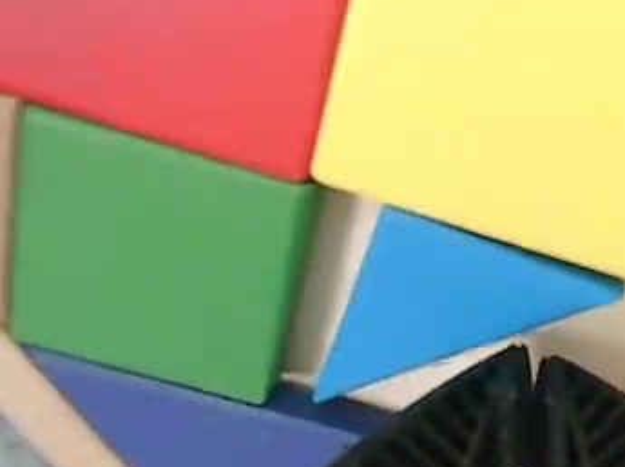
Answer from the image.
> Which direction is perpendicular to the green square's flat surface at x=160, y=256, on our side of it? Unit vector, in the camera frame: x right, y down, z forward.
(-0.26, 0.42, -0.87)
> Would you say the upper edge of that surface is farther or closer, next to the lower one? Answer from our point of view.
closer
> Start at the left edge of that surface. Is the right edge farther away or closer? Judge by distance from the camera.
closer
